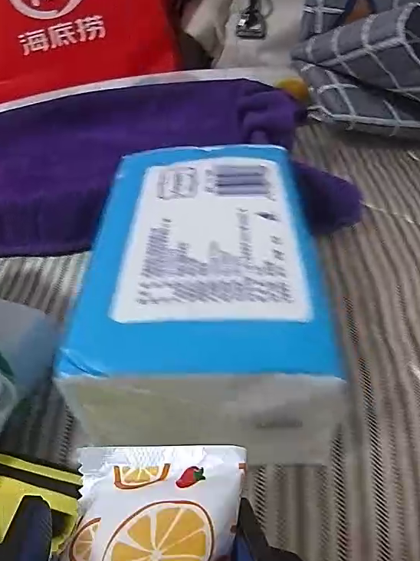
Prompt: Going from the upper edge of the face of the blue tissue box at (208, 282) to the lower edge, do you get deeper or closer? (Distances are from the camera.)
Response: Closer.

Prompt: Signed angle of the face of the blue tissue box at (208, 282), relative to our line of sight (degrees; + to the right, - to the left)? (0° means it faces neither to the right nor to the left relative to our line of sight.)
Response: -5

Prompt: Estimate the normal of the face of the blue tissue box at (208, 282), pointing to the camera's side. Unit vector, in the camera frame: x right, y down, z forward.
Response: x=-0.05, y=-0.76, z=-0.65

